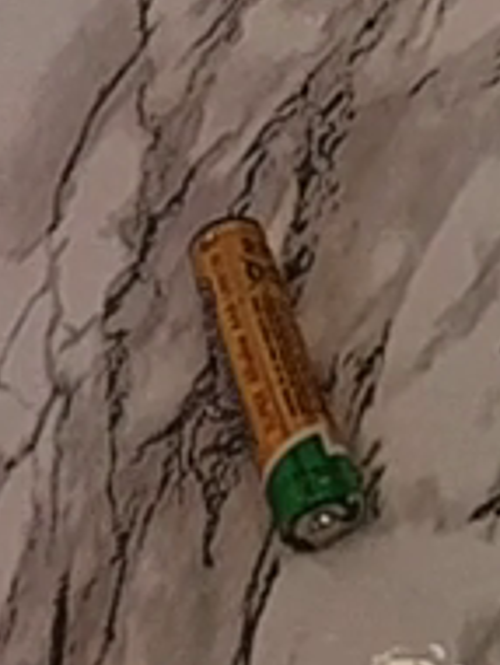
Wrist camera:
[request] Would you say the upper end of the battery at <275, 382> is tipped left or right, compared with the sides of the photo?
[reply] left
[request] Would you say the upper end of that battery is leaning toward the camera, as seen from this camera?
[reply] no
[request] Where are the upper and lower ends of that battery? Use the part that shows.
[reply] <223, 219> and <333, 542>
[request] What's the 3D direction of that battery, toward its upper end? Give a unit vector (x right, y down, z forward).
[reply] [-0.25, -0.74, 0.63]
